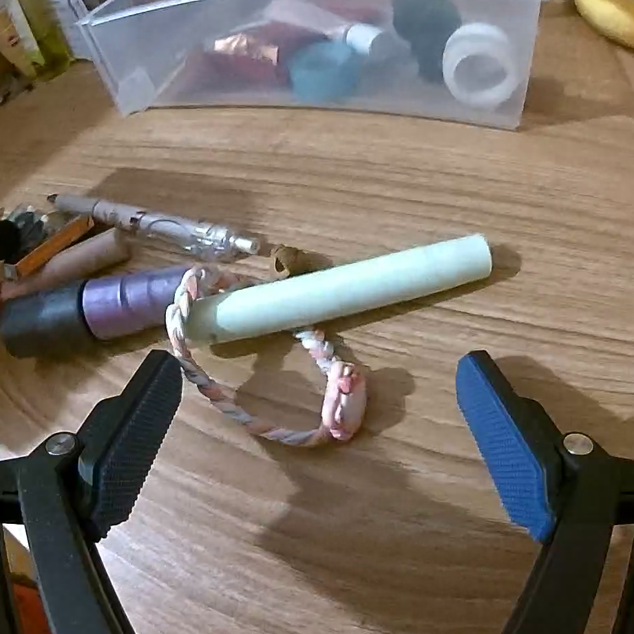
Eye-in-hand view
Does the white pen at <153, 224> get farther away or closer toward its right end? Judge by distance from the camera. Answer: closer
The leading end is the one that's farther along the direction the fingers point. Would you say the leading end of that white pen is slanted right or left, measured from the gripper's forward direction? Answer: left
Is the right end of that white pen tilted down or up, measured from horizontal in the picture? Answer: down
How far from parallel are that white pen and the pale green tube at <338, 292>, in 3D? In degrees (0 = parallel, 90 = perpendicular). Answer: 34°
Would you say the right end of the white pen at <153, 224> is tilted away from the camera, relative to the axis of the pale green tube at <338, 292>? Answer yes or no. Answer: no
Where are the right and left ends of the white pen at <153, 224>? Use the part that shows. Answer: <258, 253> and <48, 194>
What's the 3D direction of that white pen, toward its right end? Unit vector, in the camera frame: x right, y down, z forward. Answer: (0.91, 0.28, -0.30)
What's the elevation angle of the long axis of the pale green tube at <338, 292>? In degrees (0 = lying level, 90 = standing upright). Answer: 3°
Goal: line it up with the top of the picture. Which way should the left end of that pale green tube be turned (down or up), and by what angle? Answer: turn it up by 14°
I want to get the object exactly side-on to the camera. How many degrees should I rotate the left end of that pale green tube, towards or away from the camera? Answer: turn it away from the camera by 4°
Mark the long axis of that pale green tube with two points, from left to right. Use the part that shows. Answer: <183, 327> and <490, 253>
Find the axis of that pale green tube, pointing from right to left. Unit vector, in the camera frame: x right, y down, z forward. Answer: (-0.97, 0.23, 0.00)
